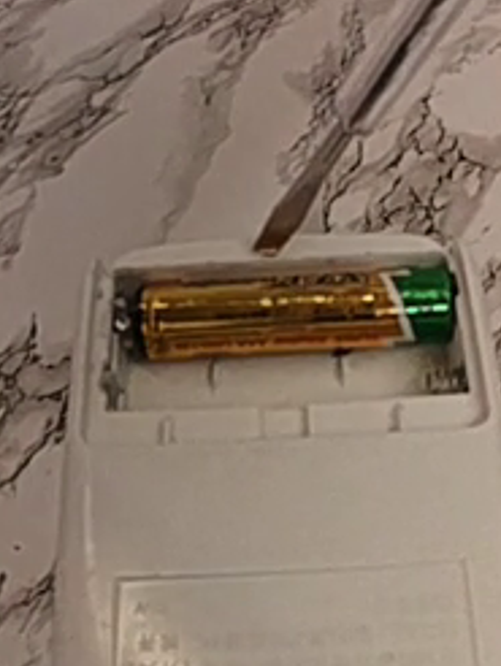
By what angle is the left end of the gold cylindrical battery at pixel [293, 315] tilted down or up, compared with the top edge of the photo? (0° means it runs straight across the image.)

Down by 6°

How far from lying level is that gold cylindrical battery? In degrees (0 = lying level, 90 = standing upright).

5°

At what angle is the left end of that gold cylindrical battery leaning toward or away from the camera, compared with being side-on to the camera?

0°

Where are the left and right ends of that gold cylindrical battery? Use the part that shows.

[130, 332] and [457, 298]

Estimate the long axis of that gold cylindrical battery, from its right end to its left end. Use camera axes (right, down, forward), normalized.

x=-0.99, y=0.10, z=0.05

